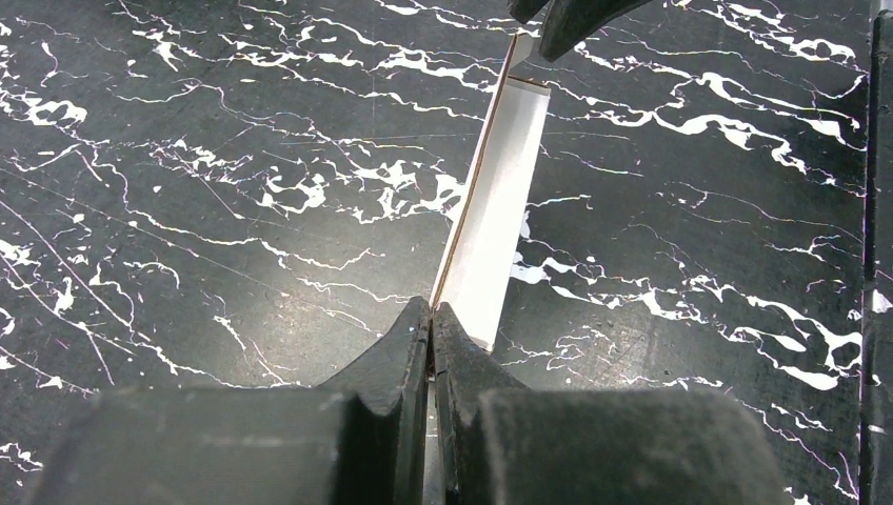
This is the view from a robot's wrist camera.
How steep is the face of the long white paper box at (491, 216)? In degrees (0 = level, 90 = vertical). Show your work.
Normal (right, down, forward): [0.23, -0.36, -0.90]
Up: [0.00, -0.44, -0.90]
Result: 14°
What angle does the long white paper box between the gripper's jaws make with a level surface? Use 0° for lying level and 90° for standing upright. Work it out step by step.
Ends: lower (460, 343); upper (538, 37)
Axis, upper to lower (right, down, forward): [-0.26, 0.88, -0.41]
Up: [0.00, -0.44, -0.90]
Result: 1°
